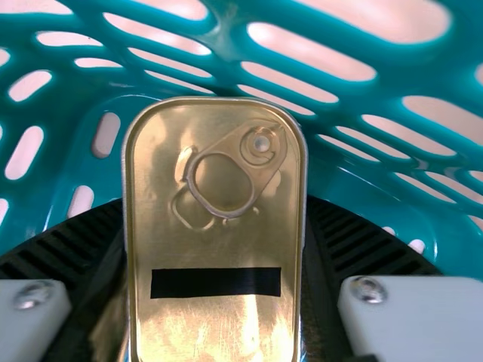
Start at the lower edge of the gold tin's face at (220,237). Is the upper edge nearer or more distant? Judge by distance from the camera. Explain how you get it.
Normal (right, down, forward): x=0.07, y=0.08, z=-0.99
Result: nearer
